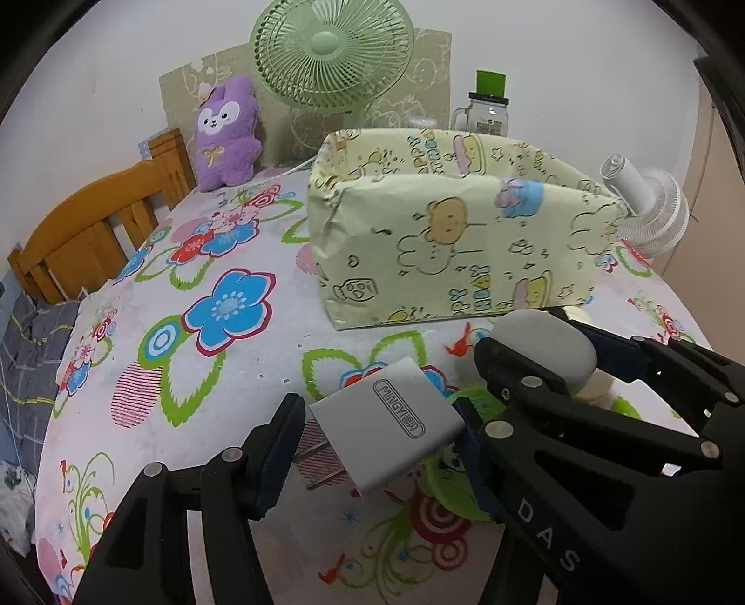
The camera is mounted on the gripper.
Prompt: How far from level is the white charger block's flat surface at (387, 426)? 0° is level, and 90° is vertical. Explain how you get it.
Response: Normal (right, down, forward): x=0.01, y=-0.70, z=-0.71
Up: x=-0.05, y=-0.72, z=-0.69
Result: 4°.

